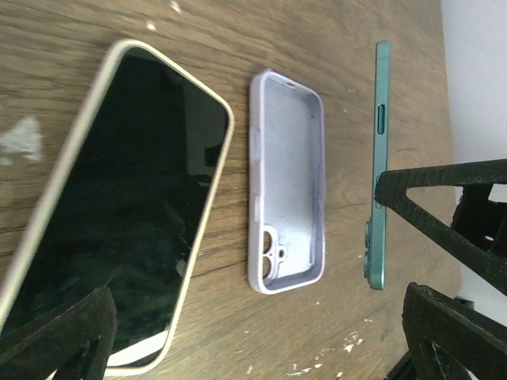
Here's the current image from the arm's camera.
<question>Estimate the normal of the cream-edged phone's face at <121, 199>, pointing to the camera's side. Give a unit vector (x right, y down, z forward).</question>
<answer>(0.69, -0.04, -0.73)</answer>
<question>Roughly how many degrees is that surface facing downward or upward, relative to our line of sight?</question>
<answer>Upward by 1°.</answer>
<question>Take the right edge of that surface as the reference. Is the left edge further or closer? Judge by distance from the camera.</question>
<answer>Closer.</answer>
